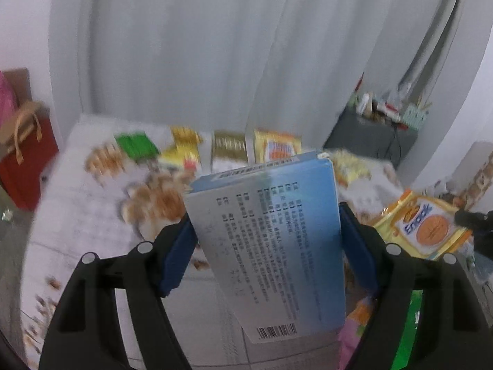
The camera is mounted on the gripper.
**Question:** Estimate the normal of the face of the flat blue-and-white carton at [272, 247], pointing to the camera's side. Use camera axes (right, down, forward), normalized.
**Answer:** (-0.07, 0.27, -0.96)

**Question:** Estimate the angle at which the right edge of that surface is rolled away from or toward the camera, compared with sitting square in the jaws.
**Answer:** Away from the camera by 1°

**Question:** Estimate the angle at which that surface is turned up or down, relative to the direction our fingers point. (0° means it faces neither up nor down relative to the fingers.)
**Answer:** Up by 8°

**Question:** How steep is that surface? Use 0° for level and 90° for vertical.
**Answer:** 61°

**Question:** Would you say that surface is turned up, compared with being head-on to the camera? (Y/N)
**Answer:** N

